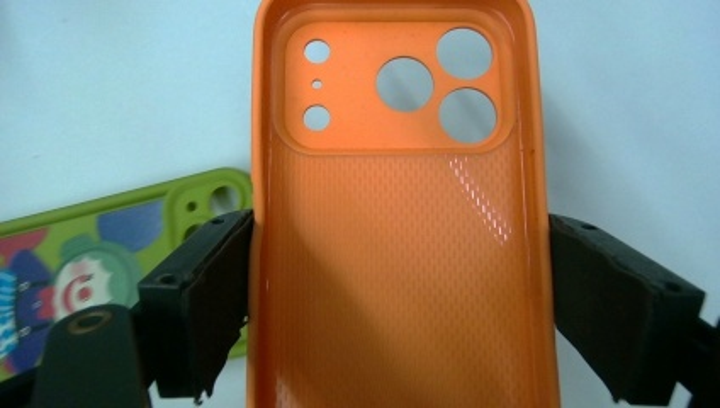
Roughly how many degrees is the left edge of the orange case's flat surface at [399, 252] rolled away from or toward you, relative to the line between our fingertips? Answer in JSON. {"direction": "away", "degrees": 1}
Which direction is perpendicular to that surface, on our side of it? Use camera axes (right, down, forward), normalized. x=-0.01, y=-0.12, z=-0.99
